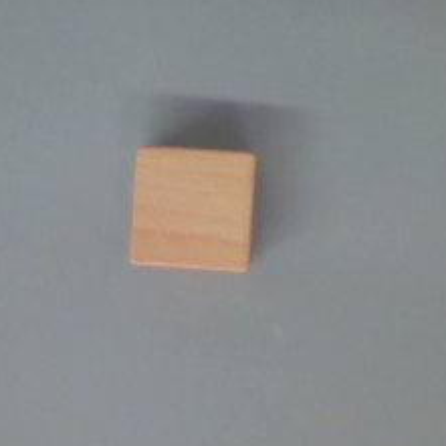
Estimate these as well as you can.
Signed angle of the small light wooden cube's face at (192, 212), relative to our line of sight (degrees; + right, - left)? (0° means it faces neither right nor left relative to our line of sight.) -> -2
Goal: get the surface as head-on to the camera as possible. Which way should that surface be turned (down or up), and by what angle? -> 0 degrees
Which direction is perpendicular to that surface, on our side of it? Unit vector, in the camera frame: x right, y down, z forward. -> [-0.01, 0.00, -1.00]
